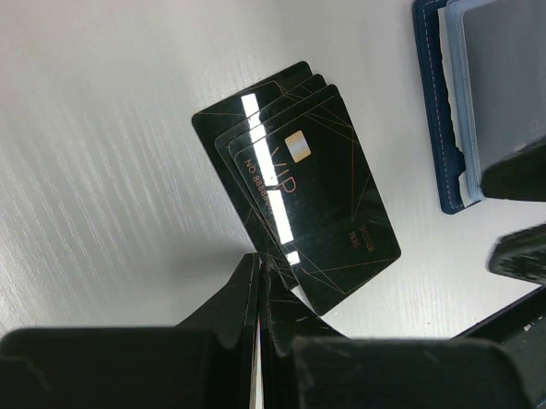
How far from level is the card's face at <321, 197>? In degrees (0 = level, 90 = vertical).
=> 0 deg
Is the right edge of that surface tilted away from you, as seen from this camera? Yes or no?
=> Yes
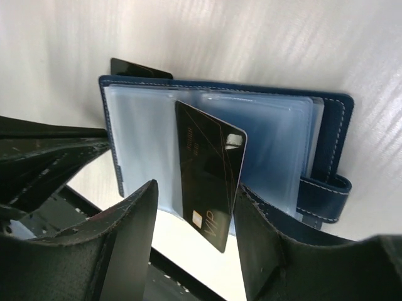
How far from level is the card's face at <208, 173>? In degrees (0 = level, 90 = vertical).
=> 17 deg
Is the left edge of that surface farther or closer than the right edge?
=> Farther
